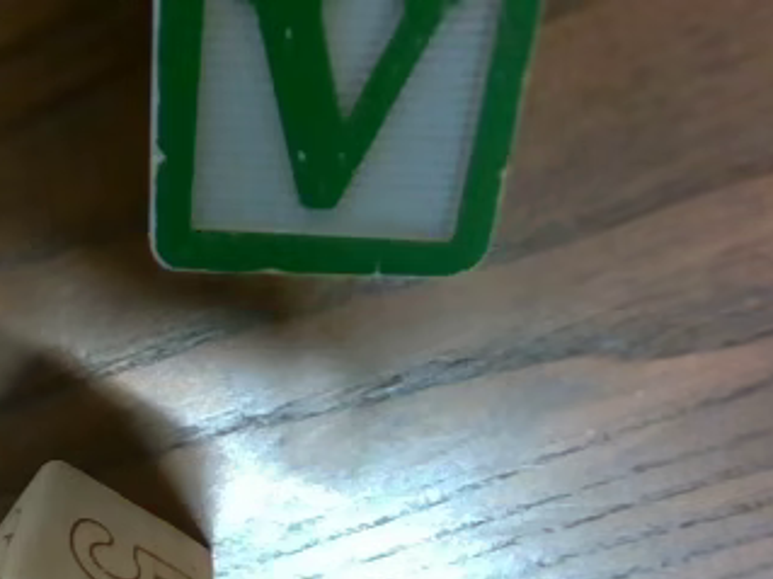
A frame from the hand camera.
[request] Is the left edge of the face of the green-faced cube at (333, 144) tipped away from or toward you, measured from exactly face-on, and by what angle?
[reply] 8° toward
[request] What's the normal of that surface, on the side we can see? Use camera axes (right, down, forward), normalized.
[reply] x=0.19, y=0.28, z=-0.94
